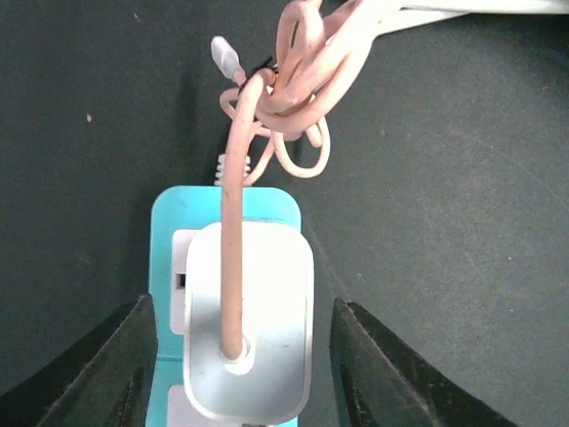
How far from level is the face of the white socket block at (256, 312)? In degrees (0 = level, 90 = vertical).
1 degree
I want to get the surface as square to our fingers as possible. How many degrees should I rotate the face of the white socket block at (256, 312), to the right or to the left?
Turn it right by 4 degrees
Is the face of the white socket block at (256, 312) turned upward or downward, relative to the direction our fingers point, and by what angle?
Up by 30 degrees
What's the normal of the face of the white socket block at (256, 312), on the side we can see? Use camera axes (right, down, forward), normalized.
(0.03, 0.00, -1.00)
